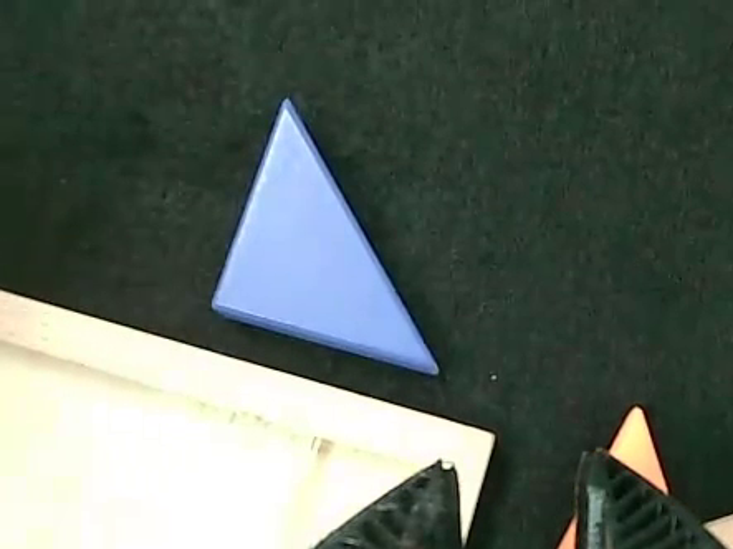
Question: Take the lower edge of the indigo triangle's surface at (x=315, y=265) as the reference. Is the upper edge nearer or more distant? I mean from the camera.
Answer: More distant.

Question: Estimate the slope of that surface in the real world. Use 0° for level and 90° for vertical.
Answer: 1 degree.

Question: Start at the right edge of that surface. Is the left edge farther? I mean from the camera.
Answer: Yes.

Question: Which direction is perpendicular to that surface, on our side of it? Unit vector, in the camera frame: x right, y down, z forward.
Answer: [-0.17, -0.28, -0.95]

